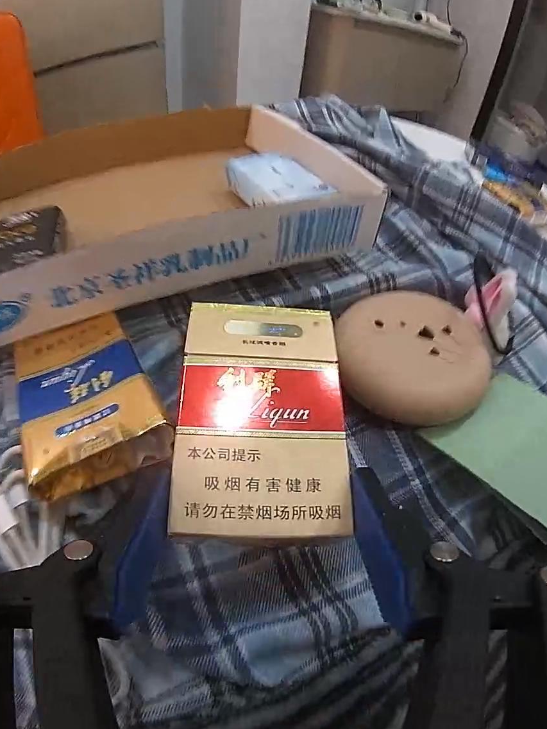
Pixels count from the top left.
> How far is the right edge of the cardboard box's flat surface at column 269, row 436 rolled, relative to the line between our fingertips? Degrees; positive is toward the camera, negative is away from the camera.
-3
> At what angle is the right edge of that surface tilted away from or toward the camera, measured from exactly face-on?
away by 6°
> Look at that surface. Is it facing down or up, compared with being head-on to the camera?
up
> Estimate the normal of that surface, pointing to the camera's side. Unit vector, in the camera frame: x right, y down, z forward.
(0.10, -0.59, -0.80)
